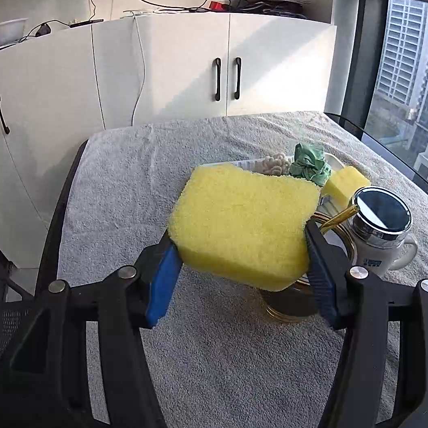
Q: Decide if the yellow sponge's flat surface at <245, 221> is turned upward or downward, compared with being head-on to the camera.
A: Up.
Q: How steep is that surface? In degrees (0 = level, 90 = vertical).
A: 13 degrees.
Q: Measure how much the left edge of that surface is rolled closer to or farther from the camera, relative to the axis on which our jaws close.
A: Closer by 7 degrees.
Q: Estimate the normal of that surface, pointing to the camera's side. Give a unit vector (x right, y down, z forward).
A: x=0.06, y=-0.54, z=-0.84
